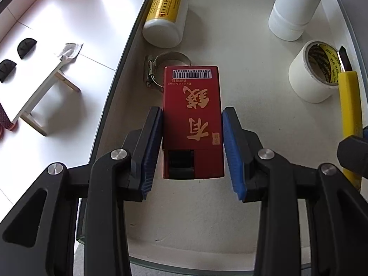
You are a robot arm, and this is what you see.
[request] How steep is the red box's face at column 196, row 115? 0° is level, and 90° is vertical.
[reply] 5°
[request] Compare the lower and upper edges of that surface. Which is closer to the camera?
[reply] lower
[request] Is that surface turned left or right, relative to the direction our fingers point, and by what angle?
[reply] 2° right
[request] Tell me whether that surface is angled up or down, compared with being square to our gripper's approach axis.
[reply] up
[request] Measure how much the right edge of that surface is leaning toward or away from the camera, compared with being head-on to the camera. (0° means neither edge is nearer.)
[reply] 4° away
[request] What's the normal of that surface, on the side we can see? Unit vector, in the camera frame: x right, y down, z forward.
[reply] (0.01, -0.14, -0.99)
